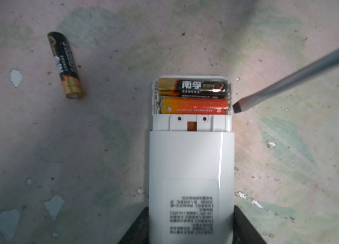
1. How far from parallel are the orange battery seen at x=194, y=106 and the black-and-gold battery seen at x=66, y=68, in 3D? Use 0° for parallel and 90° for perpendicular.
70 degrees
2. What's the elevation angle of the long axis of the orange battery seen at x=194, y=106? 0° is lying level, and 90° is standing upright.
0 degrees
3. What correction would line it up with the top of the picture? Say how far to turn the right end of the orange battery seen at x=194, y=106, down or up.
turn it up by 1 degree
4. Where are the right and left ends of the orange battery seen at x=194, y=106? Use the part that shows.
x=228, y=107 and x=160, y=105
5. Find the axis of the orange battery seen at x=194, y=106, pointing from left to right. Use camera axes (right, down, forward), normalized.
(0.99, 0.02, -0.16)
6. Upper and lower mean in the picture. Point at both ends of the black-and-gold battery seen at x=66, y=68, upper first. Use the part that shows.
x=56, y=31 and x=75, y=99
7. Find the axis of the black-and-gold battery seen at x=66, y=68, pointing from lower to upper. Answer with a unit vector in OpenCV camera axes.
(-0.30, -0.94, 0.17)
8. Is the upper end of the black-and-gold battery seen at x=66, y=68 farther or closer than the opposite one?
farther
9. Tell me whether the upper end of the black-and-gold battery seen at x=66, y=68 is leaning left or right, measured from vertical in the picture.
left
